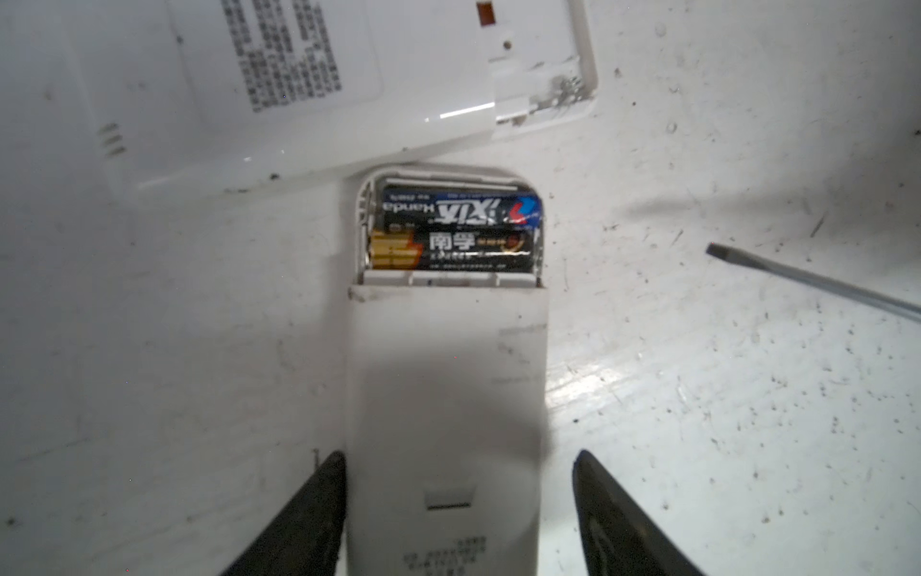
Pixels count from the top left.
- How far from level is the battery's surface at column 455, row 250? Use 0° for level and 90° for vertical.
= 0 degrees.
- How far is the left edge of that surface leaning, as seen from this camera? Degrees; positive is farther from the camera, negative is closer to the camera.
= -7
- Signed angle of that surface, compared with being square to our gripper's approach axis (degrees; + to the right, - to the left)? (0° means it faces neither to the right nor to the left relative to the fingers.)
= 7
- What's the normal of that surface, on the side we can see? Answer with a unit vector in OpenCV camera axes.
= (0.13, 0.08, -0.99)
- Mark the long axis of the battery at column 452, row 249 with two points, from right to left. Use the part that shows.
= column 534, row 248 and column 369, row 250
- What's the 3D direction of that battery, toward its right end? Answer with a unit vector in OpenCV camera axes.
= (0.99, -0.02, 0.13)
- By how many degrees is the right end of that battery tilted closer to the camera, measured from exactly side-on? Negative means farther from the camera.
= -7
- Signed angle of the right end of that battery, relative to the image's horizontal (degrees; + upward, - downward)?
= 0
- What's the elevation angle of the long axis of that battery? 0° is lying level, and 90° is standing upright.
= 0 degrees.
